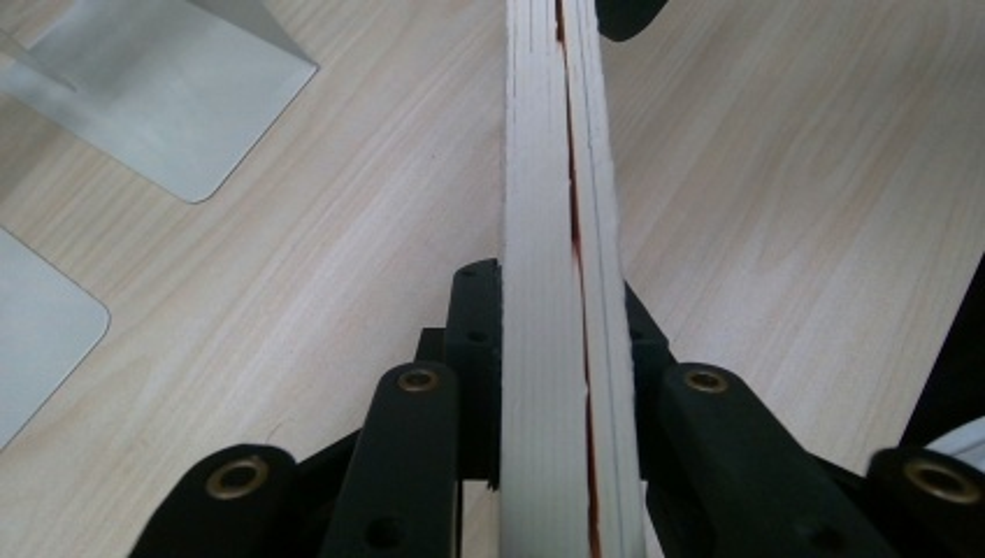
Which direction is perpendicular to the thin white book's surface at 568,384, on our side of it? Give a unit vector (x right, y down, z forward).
x=0.05, y=-0.45, z=-0.89
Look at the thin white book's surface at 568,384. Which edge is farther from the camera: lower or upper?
Upper.
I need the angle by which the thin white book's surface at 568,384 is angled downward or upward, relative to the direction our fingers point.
Up by 44 degrees.
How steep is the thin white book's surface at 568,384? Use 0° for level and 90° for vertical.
10 degrees.
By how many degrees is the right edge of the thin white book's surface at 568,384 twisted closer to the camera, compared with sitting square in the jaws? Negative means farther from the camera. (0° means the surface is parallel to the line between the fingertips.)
-3
